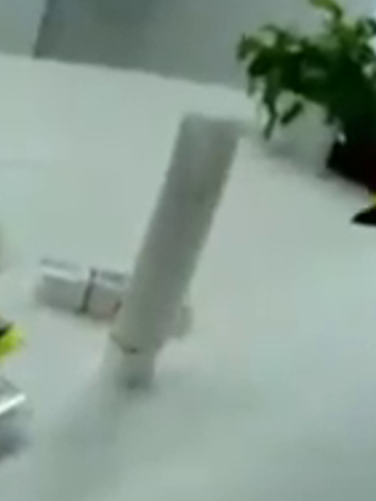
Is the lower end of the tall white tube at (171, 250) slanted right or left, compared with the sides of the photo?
left
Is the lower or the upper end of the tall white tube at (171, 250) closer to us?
upper
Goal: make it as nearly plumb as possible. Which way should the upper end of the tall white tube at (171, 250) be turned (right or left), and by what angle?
turn it right by 1°
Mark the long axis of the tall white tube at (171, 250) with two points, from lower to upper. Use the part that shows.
(122, 383) and (216, 115)
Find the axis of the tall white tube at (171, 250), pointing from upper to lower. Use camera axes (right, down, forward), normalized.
[-0.31, 0.87, 0.39]
